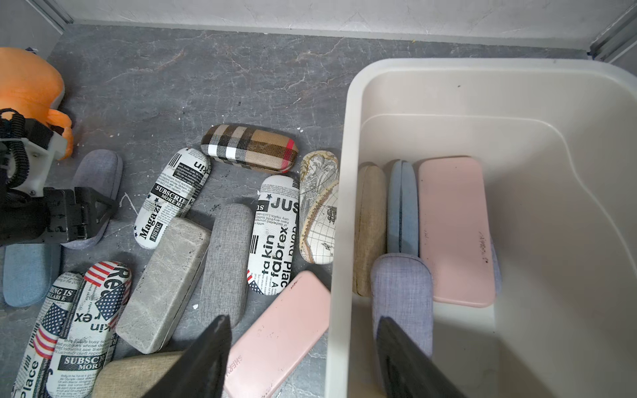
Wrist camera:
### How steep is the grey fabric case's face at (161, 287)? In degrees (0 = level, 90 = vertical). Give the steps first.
Normal (right, down, forward): (-0.11, -0.31, -0.94)
Up: (-0.05, -0.32, -0.95)
Result: 3 deg

